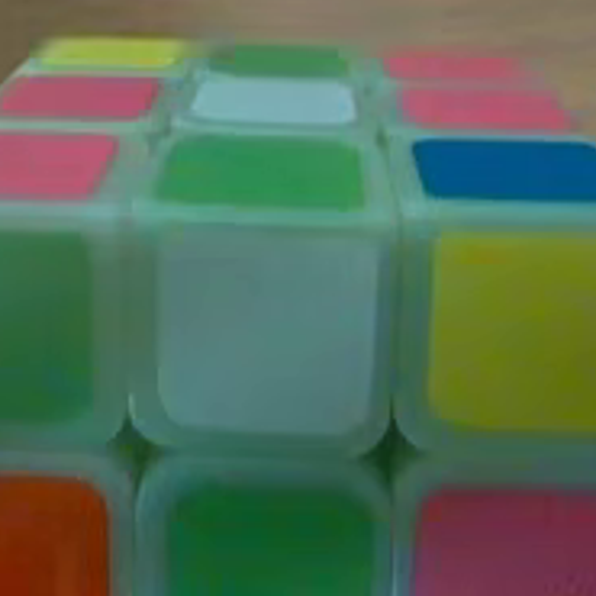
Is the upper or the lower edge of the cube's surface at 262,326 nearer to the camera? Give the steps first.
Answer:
Normal (right, down, forward): x=0.01, y=0.41, z=-0.91
Result: Upper
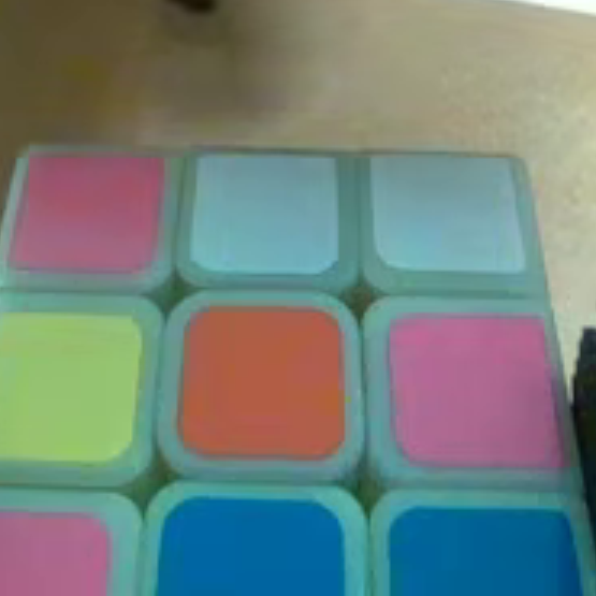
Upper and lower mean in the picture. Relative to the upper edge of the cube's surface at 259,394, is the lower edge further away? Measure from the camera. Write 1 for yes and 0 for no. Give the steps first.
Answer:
Normal (right, down, forward): x=-0.01, y=-0.46, z=-0.89
Result: 0
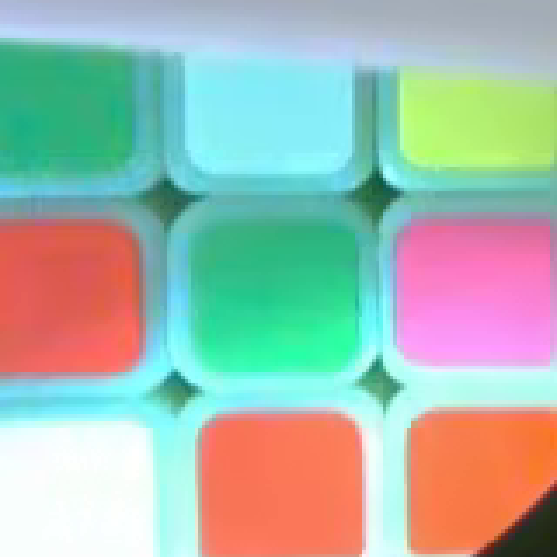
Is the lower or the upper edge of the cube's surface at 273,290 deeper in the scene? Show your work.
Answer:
Normal (right, down, forward): x=-0.38, y=0.32, z=-0.87
Result: Lower
